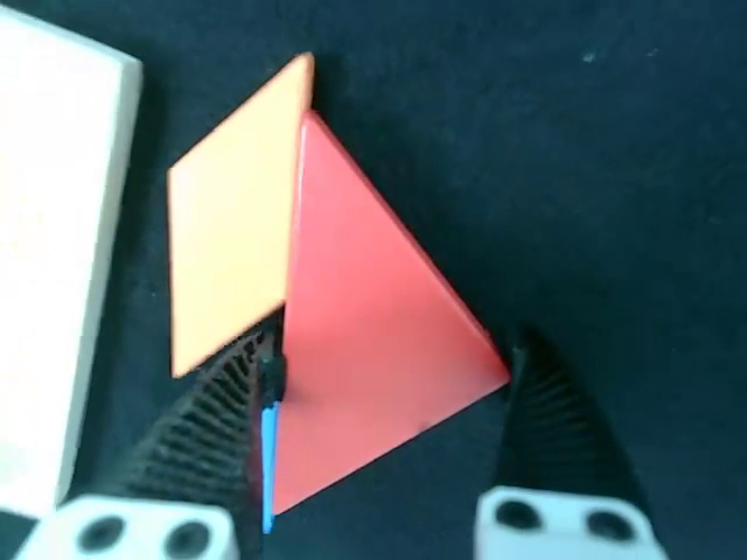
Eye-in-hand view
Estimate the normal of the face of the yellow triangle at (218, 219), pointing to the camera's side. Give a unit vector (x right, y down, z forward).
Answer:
(-0.19, 0.37, -0.91)
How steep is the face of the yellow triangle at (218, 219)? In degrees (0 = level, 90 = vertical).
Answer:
13°
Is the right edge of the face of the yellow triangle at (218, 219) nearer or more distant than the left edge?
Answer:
nearer
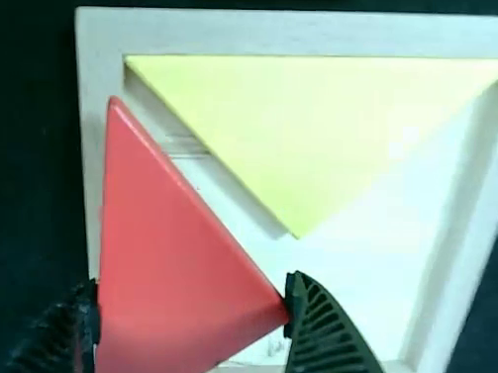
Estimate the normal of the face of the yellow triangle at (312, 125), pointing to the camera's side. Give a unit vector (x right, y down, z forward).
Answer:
(0.24, 0.36, -0.90)
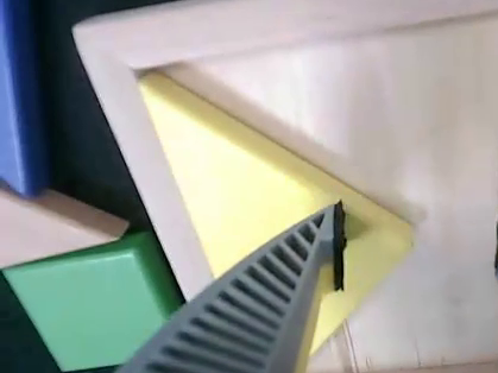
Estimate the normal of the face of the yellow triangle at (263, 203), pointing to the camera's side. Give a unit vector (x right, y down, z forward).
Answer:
(-0.21, 0.54, -0.81)
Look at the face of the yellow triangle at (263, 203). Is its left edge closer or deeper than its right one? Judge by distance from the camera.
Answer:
deeper
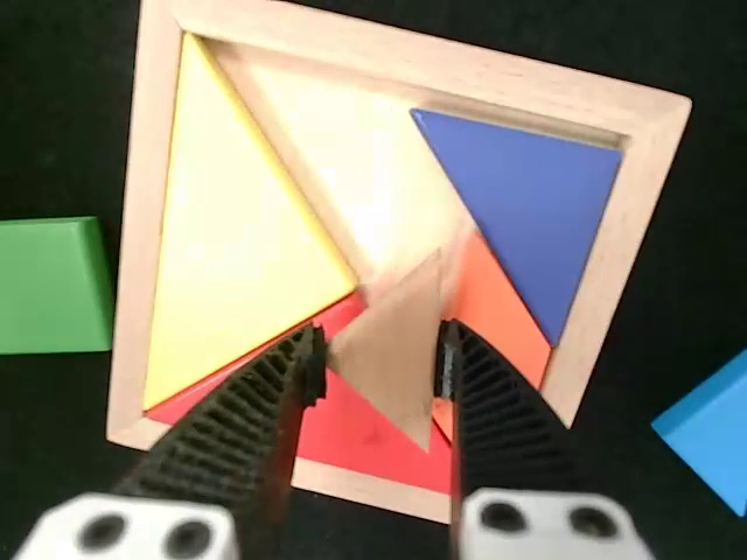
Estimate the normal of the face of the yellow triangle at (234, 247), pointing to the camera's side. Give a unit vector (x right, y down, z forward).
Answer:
(-0.03, 0.28, -0.96)
